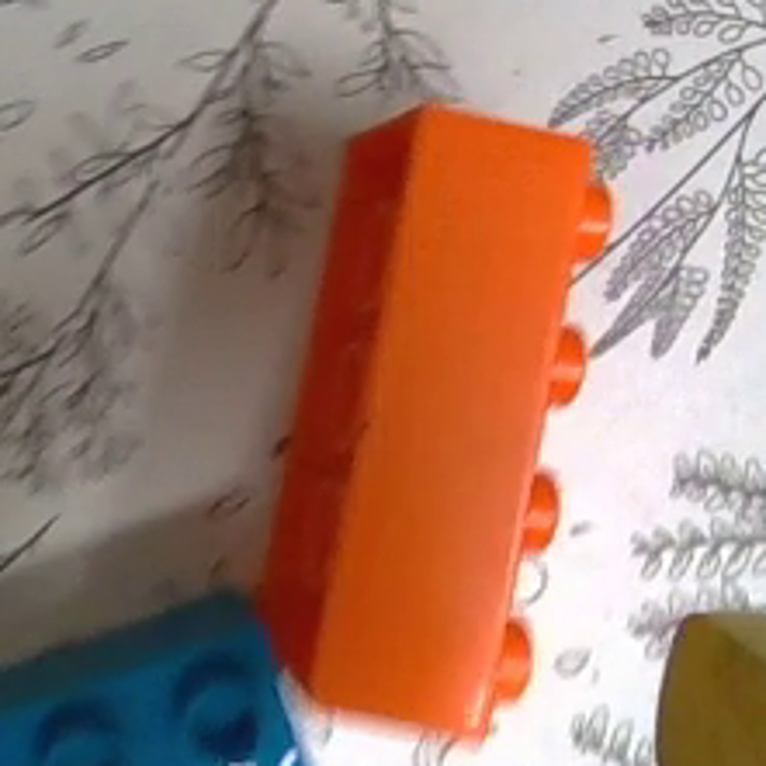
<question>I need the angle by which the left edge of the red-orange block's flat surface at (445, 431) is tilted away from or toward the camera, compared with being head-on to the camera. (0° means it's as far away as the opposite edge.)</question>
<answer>toward by 16 degrees</answer>
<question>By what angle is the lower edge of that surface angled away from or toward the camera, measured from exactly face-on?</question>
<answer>away by 7 degrees</answer>
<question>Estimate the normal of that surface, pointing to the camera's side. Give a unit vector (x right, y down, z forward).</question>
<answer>x=0.23, y=0.08, z=-0.97</answer>
